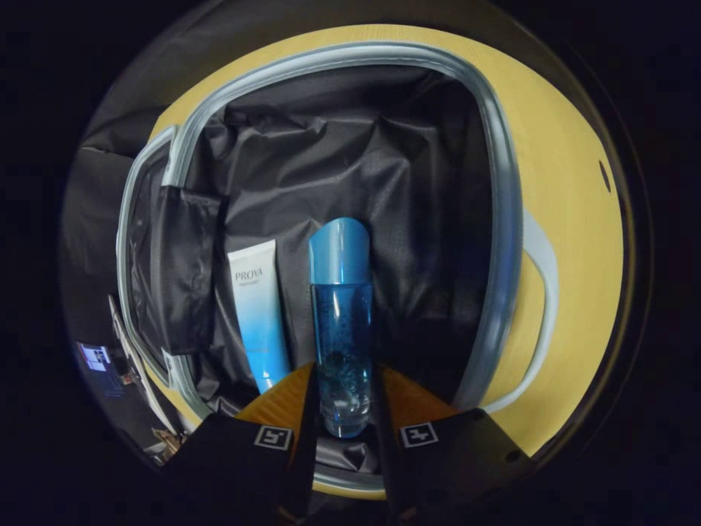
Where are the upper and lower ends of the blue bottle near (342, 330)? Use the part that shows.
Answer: (334, 218) and (350, 439)
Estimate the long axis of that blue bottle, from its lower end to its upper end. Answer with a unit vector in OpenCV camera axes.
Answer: (-0.06, -1.00, 0.06)
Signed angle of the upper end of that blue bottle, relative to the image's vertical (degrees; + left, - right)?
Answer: 4
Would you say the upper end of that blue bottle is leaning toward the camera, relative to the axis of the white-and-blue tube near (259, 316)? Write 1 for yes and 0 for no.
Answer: 1
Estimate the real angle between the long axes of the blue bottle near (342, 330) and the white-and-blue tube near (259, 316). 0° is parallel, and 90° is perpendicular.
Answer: 11°
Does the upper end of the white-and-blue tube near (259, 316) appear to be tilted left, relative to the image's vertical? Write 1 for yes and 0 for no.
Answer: 1
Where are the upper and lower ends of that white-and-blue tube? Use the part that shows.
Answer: (251, 239) and (276, 391)
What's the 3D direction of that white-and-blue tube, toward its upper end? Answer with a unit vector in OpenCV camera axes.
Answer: (-0.17, -0.96, 0.21)
